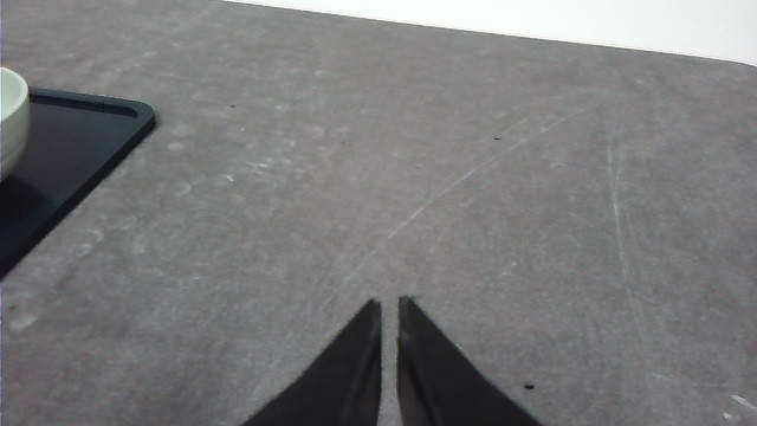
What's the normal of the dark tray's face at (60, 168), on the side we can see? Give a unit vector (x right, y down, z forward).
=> (0.04, -0.80, -0.60)
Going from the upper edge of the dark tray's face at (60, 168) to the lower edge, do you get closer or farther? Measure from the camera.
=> closer
